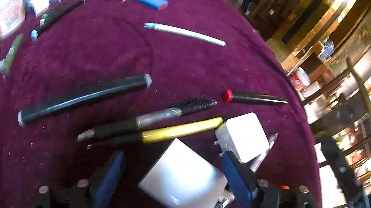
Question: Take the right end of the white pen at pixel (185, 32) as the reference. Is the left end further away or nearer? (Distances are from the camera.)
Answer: nearer

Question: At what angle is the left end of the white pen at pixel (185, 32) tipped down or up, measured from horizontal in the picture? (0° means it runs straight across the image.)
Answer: up by 14 degrees

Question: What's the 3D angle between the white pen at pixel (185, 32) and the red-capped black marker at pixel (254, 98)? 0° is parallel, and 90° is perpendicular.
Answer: 6 degrees

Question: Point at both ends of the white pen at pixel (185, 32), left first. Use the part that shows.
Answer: (144, 24) and (226, 45)

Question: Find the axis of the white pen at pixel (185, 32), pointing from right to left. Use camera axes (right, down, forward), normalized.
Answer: [-0.94, -0.12, -0.33]

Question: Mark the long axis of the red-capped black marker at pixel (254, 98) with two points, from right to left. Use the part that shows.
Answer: (287, 101) and (221, 95)

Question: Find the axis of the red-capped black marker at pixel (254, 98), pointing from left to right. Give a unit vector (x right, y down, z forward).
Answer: [0.93, 0.02, 0.38]

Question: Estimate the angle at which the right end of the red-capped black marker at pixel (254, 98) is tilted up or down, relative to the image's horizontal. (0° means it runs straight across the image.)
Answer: down by 5 degrees

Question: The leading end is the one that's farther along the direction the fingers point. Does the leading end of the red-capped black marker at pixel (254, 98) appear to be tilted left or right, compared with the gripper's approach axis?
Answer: right

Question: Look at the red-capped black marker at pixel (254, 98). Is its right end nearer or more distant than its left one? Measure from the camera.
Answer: more distant

